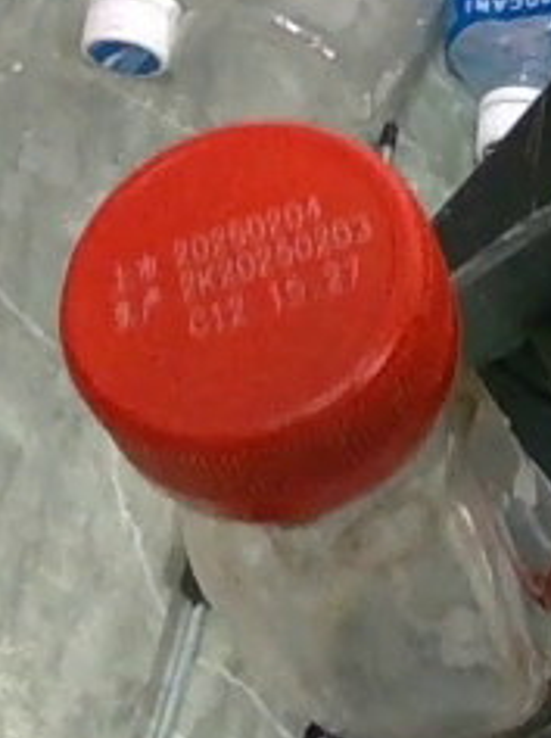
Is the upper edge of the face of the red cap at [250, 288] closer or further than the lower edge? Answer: further
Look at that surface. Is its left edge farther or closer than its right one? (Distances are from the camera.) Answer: farther
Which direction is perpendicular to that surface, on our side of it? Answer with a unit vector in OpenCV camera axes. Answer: x=-0.20, y=-0.38, z=-0.90
